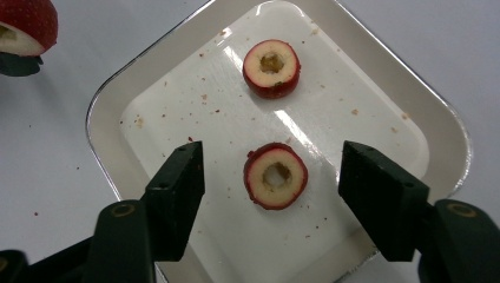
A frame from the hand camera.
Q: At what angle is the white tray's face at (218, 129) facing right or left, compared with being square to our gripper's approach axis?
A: 11 degrees left
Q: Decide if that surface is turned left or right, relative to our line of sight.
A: left
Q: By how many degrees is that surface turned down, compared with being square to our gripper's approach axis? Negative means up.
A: -29
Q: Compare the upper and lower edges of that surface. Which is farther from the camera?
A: the upper edge
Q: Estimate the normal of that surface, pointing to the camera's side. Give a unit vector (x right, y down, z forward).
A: (-0.16, -0.19, -0.97)
